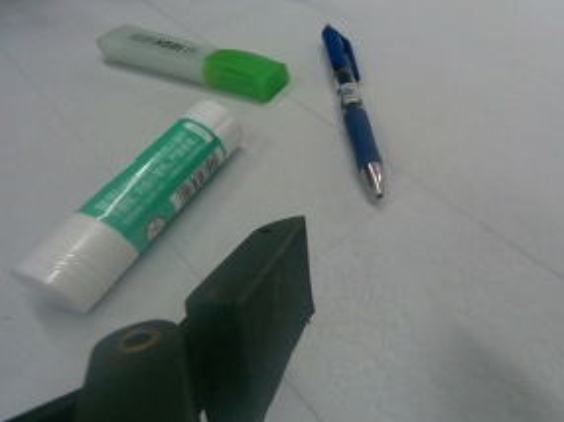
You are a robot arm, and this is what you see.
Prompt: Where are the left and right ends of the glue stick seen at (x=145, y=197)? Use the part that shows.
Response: (x=43, y=297) and (x=230, y=113)

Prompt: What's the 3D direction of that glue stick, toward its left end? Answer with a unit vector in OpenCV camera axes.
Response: [-0.51, 0.72, -0.47]

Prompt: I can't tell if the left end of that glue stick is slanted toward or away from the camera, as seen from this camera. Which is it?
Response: toward

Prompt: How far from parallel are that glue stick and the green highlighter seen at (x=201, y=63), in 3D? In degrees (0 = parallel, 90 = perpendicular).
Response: 88°

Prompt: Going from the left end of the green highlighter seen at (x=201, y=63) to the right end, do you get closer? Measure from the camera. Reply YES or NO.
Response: YES

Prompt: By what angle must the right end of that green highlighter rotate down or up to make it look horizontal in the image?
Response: turn it 13° up

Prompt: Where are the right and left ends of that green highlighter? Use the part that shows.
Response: (x=288, y=83) and (x=97, y=38)

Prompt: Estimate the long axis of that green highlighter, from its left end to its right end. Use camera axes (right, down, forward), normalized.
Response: [0.81, 0.27, -0.52]

